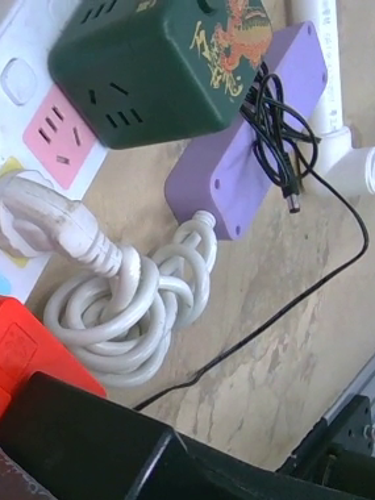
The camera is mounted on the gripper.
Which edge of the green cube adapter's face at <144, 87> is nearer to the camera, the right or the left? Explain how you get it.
Normal (right, down, forward): (-0.37, 0.76, -0.54)
Result: Right
